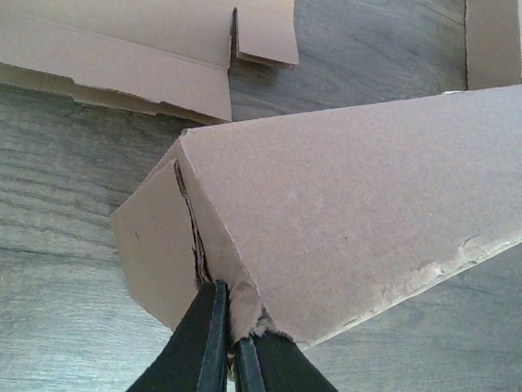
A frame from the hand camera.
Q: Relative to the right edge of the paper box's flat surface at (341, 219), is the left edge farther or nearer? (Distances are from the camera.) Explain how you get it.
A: Normal (right, down, forward): (0.26, -0.61, -0.75)
Result: Nearer.
